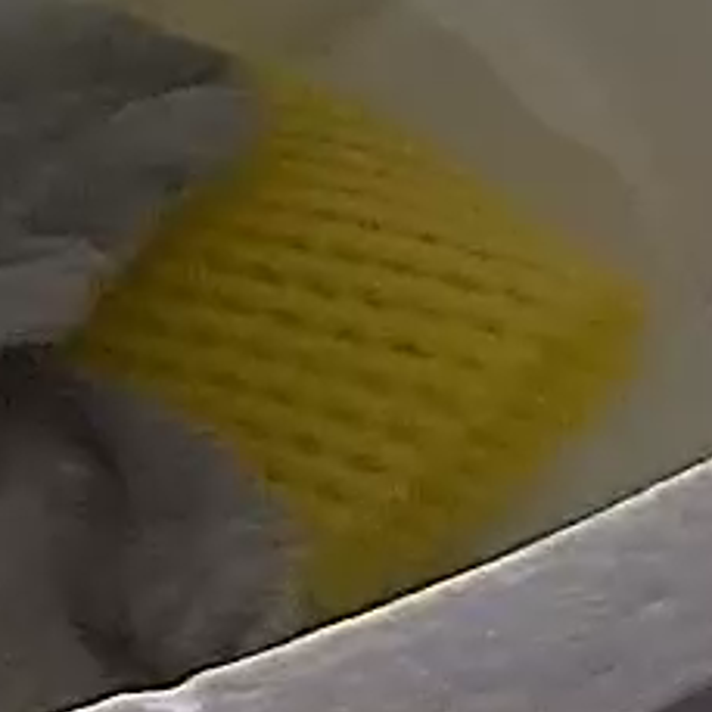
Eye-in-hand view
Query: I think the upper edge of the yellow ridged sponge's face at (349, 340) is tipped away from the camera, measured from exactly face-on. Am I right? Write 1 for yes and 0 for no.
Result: 1
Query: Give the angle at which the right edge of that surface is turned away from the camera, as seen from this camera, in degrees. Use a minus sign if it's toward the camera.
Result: -6
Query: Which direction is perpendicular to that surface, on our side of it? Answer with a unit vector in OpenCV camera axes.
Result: x=-0.08, y=-0.59, z=-0.80
